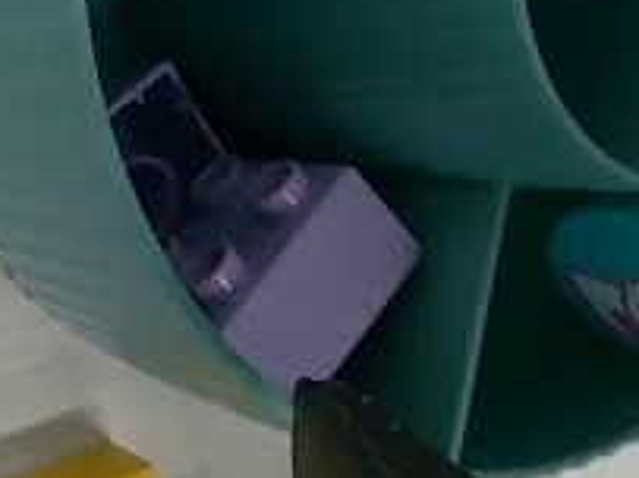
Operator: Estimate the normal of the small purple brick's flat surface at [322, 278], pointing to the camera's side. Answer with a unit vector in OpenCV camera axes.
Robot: (0.61, 0.09, -0.79)
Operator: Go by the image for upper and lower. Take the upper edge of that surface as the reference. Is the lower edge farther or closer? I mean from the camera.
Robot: Farther
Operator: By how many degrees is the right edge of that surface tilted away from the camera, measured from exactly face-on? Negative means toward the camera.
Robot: 38
